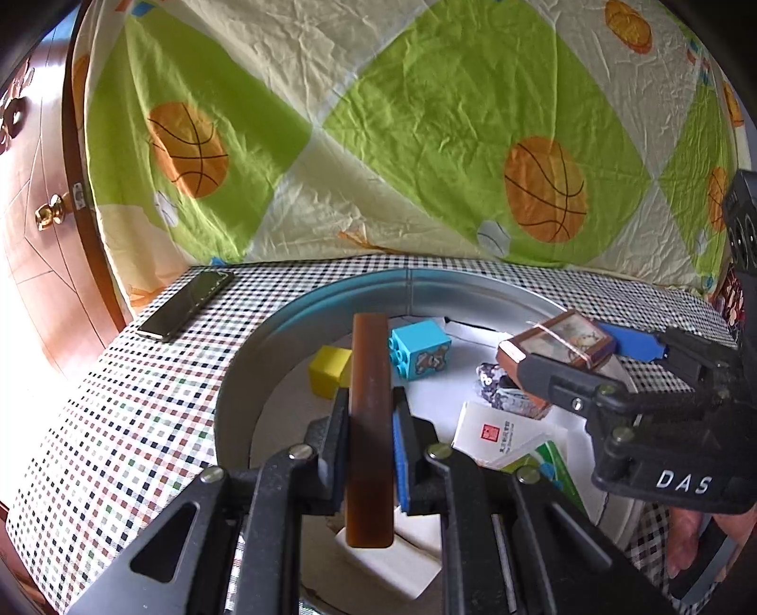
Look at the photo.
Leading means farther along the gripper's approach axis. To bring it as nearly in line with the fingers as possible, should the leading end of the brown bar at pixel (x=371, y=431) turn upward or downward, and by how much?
turn it downward by 35°

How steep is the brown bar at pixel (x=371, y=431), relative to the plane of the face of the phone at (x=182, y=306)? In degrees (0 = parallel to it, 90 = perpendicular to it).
12°

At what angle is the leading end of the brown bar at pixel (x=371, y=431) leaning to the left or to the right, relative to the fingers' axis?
to the right by 1°

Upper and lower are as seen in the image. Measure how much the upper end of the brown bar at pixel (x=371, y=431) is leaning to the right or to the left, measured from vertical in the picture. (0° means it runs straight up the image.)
0°

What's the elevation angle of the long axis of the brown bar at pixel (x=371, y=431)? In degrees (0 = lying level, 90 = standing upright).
14°

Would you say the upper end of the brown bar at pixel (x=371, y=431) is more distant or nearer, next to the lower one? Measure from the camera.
more distant

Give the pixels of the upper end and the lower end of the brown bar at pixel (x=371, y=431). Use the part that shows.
(x=372, y=313) and (x=370, y=548)

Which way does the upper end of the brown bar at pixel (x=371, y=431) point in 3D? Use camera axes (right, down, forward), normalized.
[-0.01, -0.73, 0.68]

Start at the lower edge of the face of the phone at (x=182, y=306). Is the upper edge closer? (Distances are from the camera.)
nope

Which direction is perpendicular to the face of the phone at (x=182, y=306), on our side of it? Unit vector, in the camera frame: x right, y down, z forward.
[-0.01, -0.82, -0.57]

